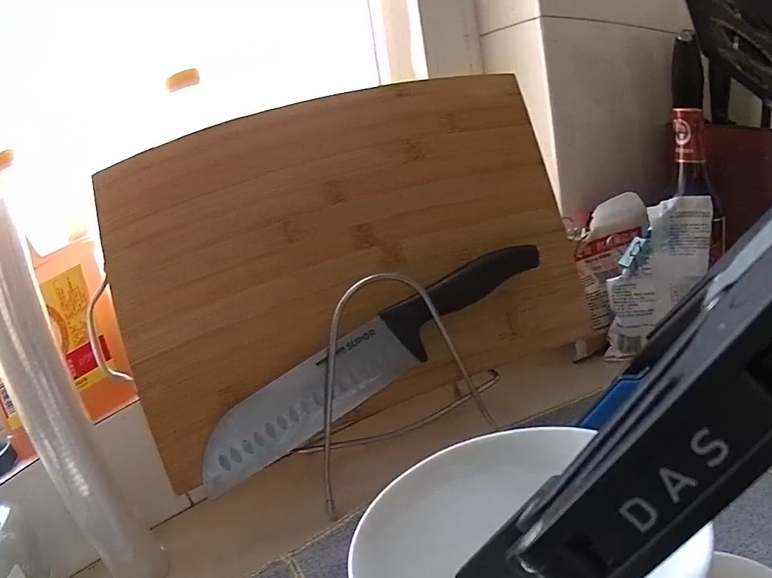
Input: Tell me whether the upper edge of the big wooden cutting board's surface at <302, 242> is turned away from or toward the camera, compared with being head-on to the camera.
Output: away
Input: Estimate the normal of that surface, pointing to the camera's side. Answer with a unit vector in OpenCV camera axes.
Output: [0.21, -0.19, -0.96]
